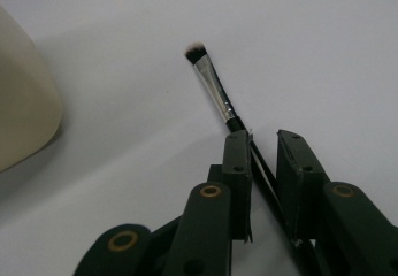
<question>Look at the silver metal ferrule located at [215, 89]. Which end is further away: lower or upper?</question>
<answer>upper</answer>
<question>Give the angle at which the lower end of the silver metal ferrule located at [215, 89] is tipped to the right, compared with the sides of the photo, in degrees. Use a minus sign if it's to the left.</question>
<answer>27</answer>
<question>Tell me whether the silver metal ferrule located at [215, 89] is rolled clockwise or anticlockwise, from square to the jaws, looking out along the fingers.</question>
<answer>anticlockwise</answer>
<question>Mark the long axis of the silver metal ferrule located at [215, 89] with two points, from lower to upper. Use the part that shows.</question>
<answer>[230, 118] and [200, 58]</answer>
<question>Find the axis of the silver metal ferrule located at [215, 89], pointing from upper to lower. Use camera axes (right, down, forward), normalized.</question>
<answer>[0.36, 0.83, -0.43]</answer>
